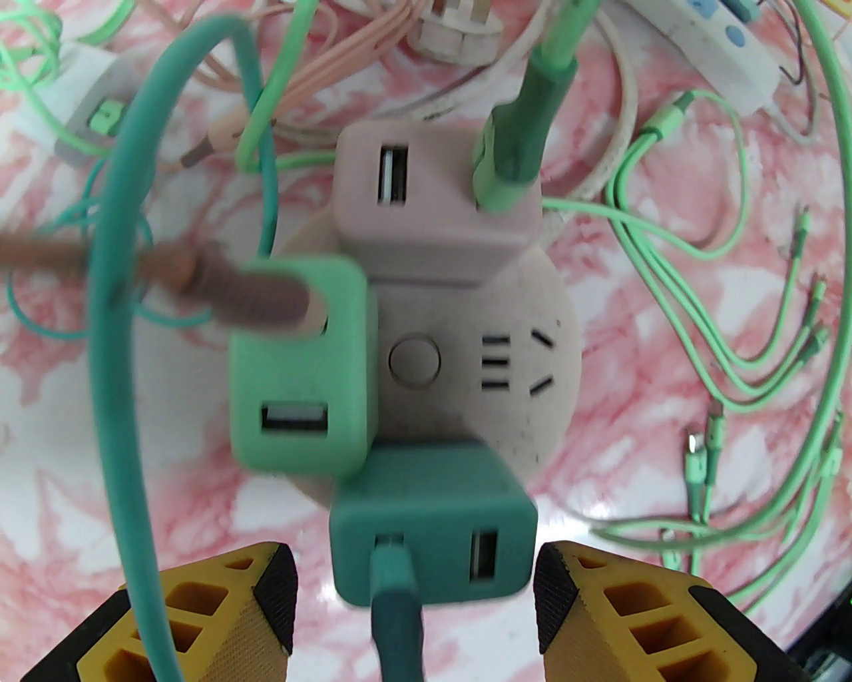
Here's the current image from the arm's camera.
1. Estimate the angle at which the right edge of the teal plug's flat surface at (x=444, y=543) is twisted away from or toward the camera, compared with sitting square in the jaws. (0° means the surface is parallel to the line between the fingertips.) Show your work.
Normal (right, down, forward): (0.12, -0.01, -0.99)
Line between the fingertips: (1.00, 0.00, 0.08)
Result: 3 degrees away
